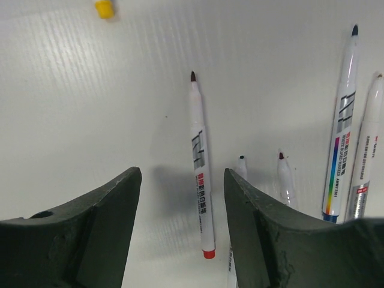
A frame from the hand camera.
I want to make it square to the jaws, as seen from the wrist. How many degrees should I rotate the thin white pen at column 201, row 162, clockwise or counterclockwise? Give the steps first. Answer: Ends: upper column 193, row 71; lower column 209, row 259
Axis, lower to upper (right, down, forward): x=-0.09, y=-0.98, z=-0.17
Fingers: x=0.01, y=-0.76, z=0.65
Result: turn it 6 degrees clockwise
